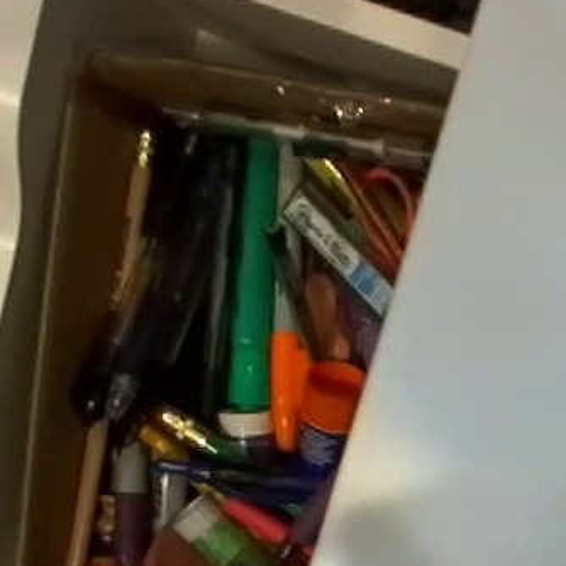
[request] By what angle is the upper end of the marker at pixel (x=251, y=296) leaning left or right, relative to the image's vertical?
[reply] 2 degrees right
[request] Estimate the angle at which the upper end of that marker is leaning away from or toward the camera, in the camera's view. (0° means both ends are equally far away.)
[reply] 1 degree toward
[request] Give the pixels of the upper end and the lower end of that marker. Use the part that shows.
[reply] (x=257, y=138) and (x=246, y=446)
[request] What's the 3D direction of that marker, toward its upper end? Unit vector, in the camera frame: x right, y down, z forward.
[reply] [0.07, -1.00, -0.01]
